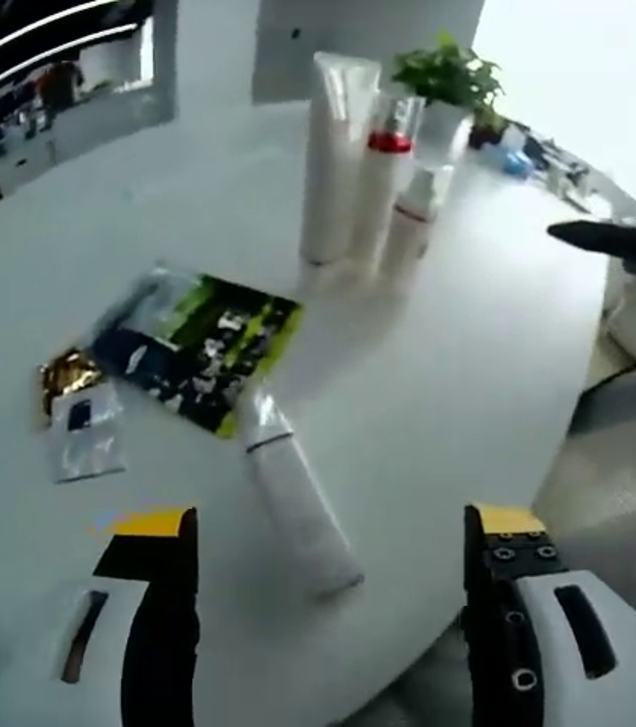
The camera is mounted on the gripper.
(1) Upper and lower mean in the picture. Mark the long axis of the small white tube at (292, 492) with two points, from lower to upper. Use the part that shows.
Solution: (340, 591) and (249, 389)
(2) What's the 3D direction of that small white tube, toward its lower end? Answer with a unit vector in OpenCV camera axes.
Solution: x=0.42, y=0.77, z=-0.49
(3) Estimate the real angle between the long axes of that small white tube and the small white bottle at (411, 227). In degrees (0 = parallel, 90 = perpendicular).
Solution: 87 deg.
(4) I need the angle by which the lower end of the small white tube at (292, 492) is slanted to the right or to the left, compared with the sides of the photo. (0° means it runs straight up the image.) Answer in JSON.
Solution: {"direction": "right", "degrees": 24}
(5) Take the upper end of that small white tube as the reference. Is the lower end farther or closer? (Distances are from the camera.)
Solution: Closer.
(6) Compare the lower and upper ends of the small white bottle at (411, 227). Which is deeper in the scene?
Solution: Lower.
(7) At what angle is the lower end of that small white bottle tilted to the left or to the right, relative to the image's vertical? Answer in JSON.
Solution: {"direction": "left", "degrees": 19}
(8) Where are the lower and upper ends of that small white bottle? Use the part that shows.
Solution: (390, 287) and (431, 166)
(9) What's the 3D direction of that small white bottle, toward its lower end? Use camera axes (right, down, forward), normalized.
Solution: x=-0.14, y=0.64, z=0.76
